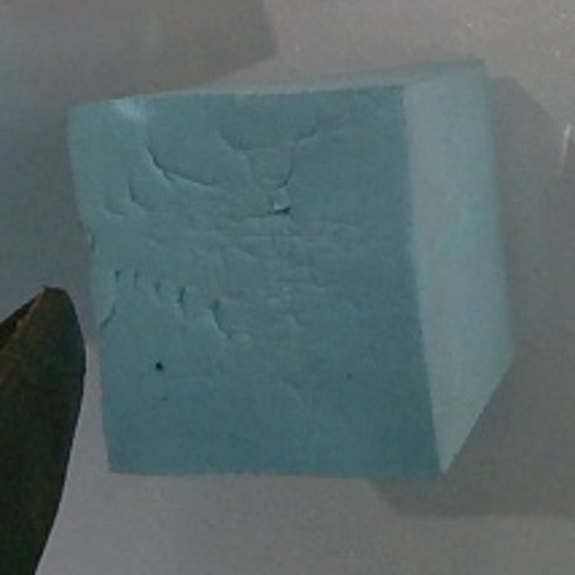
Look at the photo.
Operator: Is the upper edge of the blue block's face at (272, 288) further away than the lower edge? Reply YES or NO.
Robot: NO
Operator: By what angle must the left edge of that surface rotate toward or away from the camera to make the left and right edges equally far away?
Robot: turn it toward the camera by 23 degrees
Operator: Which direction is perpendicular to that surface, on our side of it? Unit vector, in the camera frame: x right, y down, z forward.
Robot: x=-0.38, y=0.20, z=-0.90
